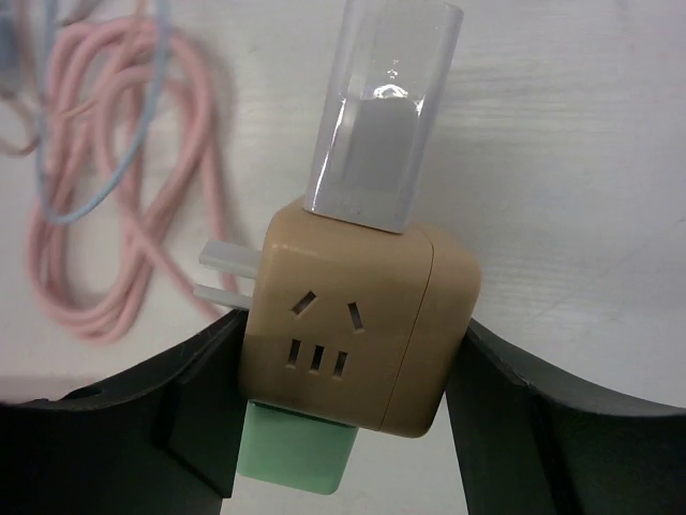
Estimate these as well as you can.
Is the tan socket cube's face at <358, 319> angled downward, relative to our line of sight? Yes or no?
yes
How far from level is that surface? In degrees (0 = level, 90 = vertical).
10 degrees
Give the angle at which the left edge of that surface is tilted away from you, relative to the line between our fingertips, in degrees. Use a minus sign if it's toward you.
1
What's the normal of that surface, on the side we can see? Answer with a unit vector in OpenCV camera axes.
[-0.04, 0.23, -0.97]
